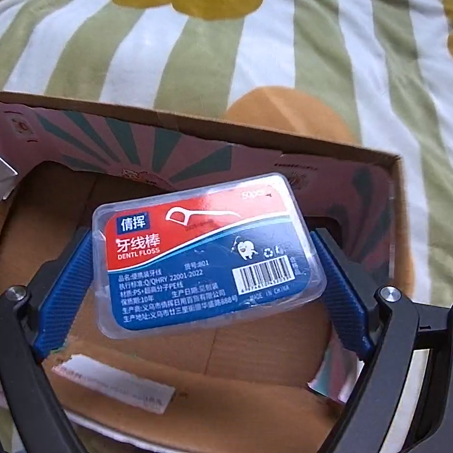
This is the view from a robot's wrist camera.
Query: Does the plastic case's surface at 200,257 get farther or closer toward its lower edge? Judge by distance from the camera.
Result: Closer.
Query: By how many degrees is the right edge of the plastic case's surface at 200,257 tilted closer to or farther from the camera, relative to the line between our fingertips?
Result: 4° closer to the camera.
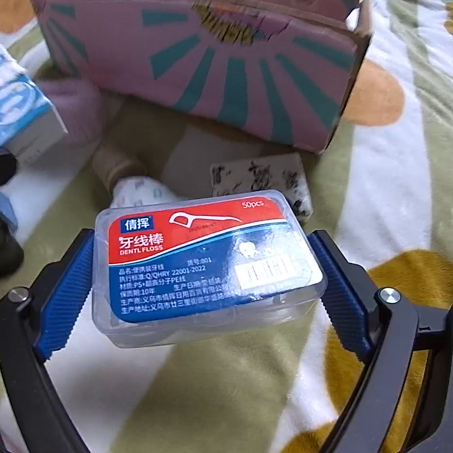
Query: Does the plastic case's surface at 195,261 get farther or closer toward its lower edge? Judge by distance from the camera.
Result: Closer.
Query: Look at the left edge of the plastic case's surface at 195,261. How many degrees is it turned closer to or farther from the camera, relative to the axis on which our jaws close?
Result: 1° farther from the camera.
